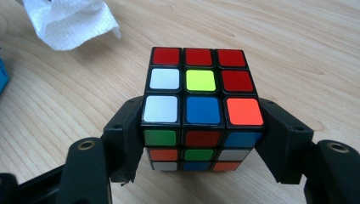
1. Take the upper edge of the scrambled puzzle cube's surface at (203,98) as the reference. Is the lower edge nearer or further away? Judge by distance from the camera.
Nearer
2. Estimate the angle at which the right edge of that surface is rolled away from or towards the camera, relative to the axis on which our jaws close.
Away by 2°
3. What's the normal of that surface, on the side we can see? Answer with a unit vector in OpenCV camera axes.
x=0.04, y=-0.54, z=-0.84
